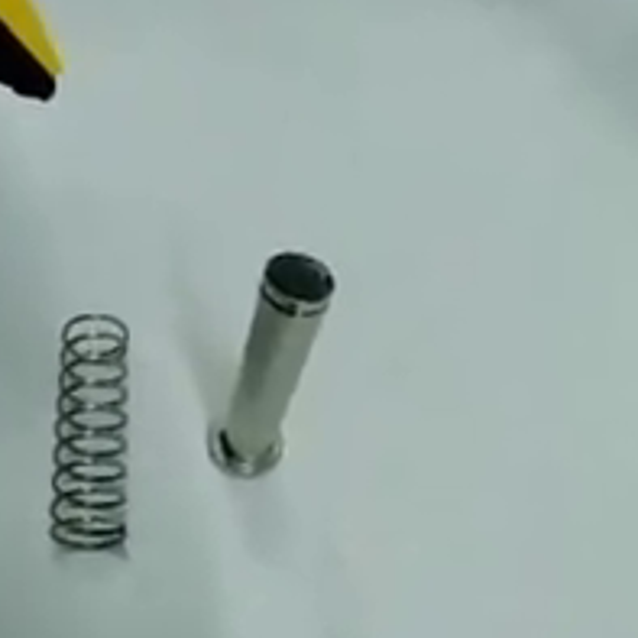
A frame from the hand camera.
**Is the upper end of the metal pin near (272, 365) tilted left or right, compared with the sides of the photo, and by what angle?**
right by 17 deg

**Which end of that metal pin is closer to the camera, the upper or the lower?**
the upper end

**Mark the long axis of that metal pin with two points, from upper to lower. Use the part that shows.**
(305, 253) and (236, 476)

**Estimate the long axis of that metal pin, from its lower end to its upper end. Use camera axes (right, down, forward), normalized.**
[0.22, -0.60, -0.77]

